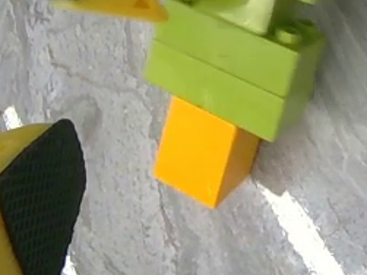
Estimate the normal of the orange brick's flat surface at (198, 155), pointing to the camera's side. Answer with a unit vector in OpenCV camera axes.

(-0.53, 0.31, -0.79)

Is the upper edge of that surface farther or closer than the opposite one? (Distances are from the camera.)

Closer.

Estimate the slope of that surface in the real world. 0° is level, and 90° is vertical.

20 degrees.

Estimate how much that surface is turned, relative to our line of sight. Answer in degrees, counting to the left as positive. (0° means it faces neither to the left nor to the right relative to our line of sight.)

33

